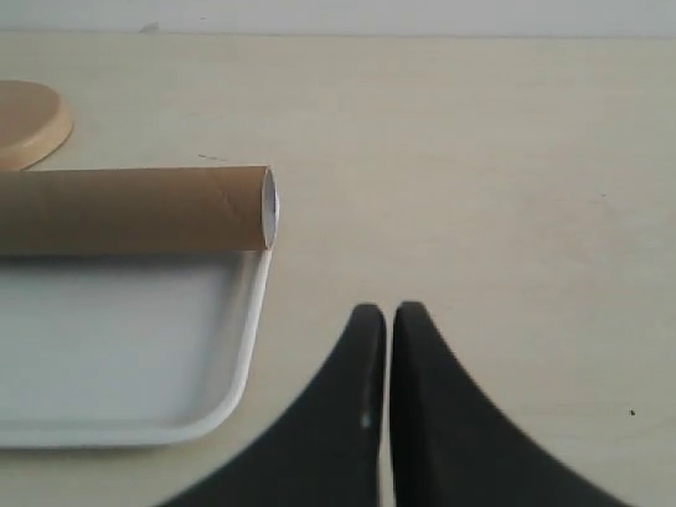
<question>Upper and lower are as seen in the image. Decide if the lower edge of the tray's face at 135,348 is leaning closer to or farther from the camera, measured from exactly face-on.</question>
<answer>closer</answer>
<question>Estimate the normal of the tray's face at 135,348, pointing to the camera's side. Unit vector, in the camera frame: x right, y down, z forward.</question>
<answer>x=-0.03, y=-0.73, z=-0.69</answer>
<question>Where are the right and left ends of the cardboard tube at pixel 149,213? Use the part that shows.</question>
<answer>277,206 and 0,221</answer>
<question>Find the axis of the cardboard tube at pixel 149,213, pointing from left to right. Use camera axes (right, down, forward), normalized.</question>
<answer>x=1.00, y=-0.05, z=-0.07</answer>
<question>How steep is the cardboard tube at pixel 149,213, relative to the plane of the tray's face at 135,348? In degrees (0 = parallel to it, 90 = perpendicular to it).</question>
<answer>3°</answer>
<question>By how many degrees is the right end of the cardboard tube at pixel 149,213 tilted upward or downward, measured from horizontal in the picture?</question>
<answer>up by 3°</answer>
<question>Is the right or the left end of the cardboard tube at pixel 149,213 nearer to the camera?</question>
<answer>right</answer>
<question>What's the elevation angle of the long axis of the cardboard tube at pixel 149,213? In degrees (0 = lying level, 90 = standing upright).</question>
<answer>3°</answer>
